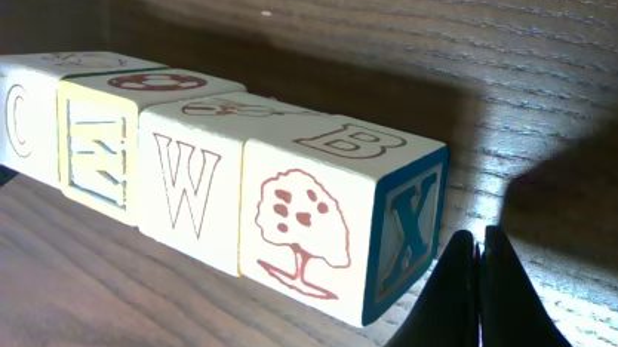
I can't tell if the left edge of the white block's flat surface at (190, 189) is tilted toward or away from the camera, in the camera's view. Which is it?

away from the camera

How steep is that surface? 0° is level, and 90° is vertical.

2°

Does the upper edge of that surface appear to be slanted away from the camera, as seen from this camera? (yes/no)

no

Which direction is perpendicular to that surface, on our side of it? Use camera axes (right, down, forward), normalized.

[-0.63, 0.23, -0.74]

